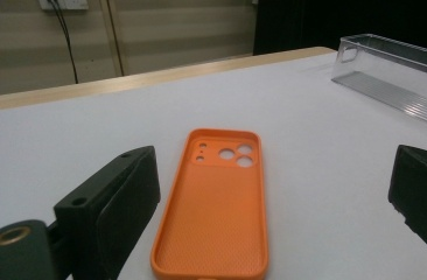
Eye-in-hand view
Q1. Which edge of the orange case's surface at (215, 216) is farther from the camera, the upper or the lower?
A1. upper

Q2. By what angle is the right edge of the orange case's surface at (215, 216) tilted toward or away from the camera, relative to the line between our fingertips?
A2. away by 6°

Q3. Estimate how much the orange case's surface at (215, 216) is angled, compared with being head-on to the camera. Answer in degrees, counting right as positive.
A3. 1

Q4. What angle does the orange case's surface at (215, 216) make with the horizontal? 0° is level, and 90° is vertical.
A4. 1°

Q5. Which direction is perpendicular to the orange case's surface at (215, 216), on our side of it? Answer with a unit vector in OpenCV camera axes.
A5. x=0.02, y=-0.80, z=-0.59

